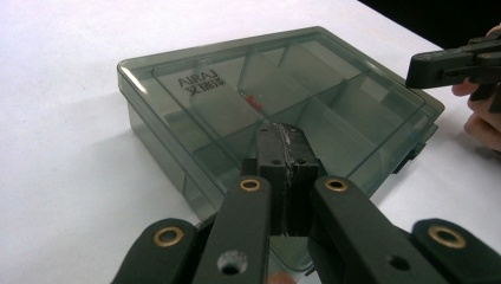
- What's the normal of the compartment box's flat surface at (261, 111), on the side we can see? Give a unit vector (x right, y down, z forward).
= [0.25, -0.67, -0.70]
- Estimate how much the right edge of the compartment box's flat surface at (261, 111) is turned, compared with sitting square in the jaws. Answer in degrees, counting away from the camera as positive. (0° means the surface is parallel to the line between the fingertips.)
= 15
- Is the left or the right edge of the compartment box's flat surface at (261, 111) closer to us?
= Left.
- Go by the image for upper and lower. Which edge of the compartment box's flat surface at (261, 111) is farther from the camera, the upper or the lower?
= Upper.
